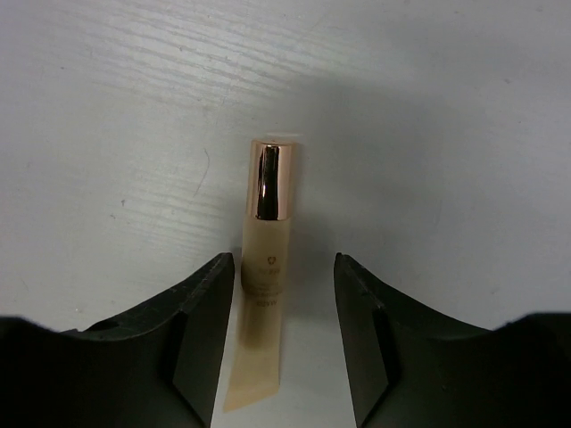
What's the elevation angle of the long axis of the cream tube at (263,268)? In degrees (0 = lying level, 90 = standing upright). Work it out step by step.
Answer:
Ends: lower (252,412); upper (274,139)
Axis, upper to lower (right, down, forward): [-0.09, 0.95, 0.29]
Up: [-0.01, 0.28, -0.96]
Result: 1 degree
